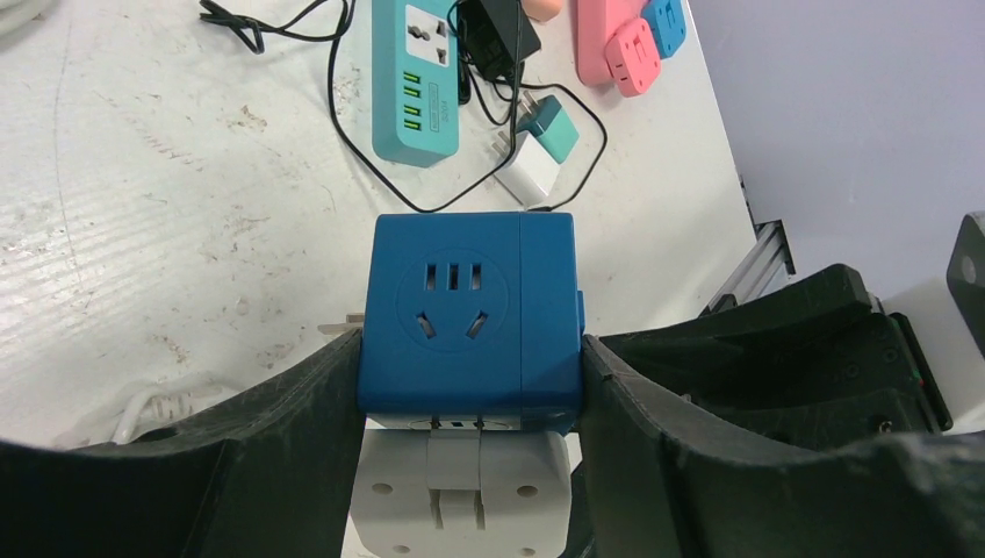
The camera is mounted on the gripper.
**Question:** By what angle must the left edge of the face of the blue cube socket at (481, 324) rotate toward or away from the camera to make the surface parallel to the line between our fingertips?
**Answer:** Turn it 2 degrees toward the camera.

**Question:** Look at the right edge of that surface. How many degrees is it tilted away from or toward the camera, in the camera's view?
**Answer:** 4 degrees toward the camera.

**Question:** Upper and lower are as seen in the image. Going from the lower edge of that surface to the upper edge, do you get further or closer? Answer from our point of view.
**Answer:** Further.

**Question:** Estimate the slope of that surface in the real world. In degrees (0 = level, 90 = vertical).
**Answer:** 46 degrees.

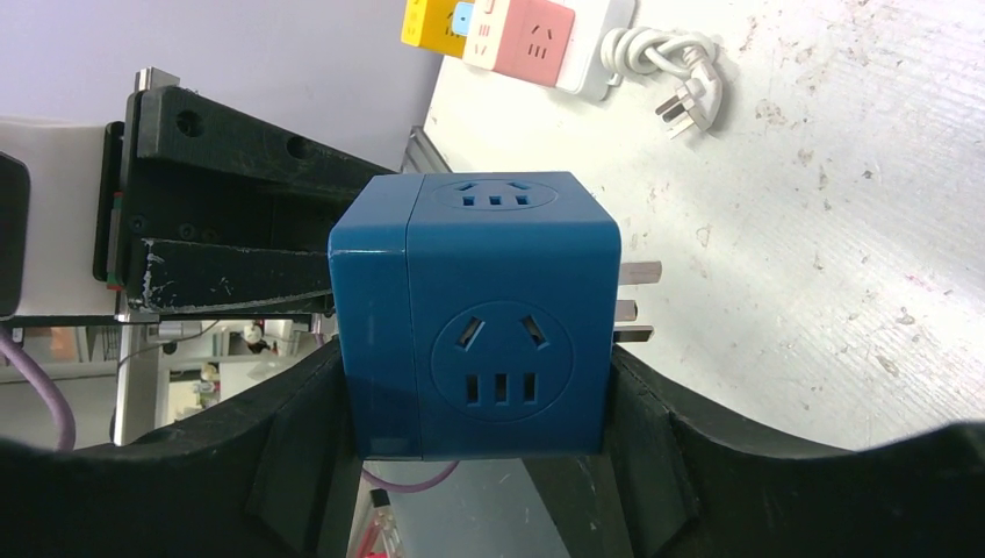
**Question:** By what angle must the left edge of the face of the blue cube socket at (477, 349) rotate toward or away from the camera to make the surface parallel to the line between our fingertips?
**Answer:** Turn it 2 degrees away from the camera.

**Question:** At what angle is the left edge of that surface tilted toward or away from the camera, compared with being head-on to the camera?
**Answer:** 1 degree toward the camera.

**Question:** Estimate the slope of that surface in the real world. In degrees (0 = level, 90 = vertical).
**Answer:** 63 degrees.

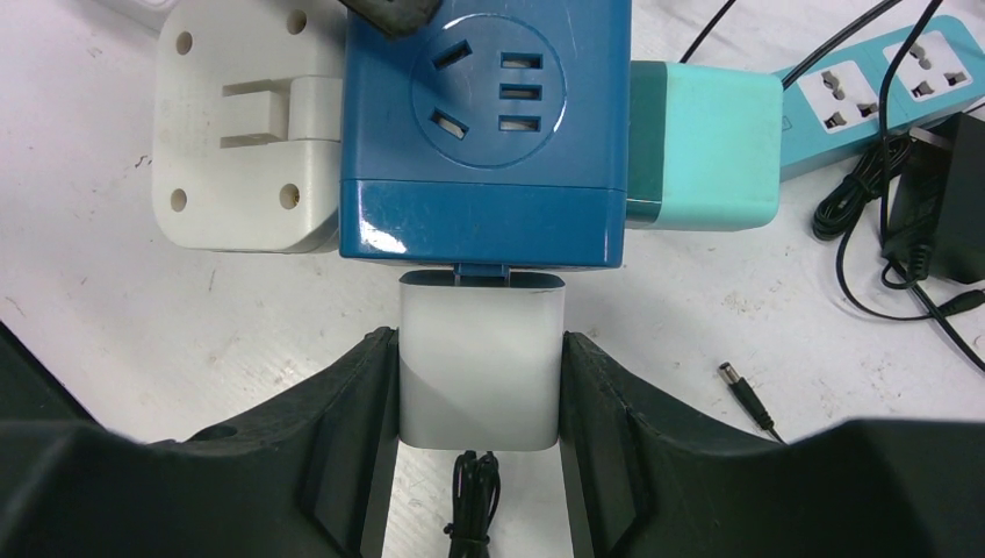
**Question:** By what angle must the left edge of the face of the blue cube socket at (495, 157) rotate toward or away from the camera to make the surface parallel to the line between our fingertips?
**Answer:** Turn it 1 degree toward the camera.

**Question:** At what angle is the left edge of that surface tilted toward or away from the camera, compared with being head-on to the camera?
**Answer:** 0 degrees.

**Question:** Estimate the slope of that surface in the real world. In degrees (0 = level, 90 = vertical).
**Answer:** 15 degrees.

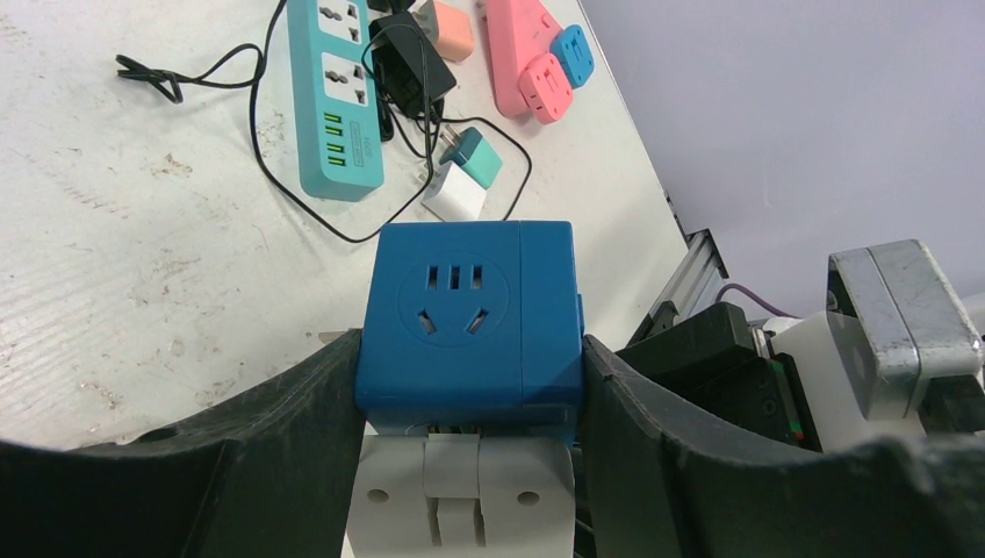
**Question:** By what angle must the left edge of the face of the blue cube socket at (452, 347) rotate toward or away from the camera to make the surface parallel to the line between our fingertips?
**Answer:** Turn it 2 degrees toward the camera.

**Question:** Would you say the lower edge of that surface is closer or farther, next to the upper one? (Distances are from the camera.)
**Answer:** Closer.

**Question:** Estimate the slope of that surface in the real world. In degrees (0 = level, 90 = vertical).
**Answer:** 48 degrees.

